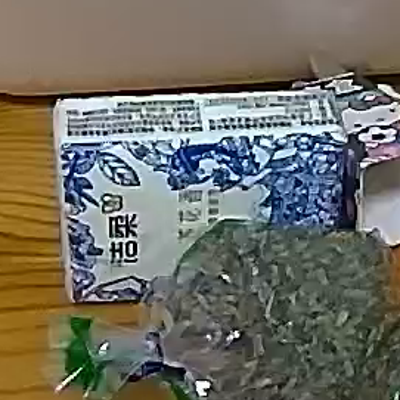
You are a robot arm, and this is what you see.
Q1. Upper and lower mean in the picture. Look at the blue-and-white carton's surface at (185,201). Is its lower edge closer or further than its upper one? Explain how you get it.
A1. Normal (right, down, forward): (0.10, 0.51, -0.85)
Result: further

